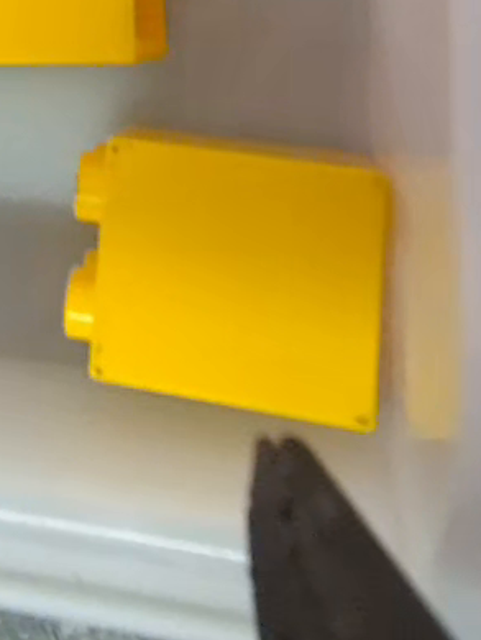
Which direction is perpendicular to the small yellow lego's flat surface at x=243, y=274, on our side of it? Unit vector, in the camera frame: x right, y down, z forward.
x=-0.04, y=0.20, z=-0.98
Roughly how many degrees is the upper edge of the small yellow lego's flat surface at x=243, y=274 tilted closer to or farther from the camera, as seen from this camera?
closer to the camera by 10°
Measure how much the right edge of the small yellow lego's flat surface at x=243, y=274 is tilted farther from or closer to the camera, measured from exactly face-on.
closer to the camera by 2°
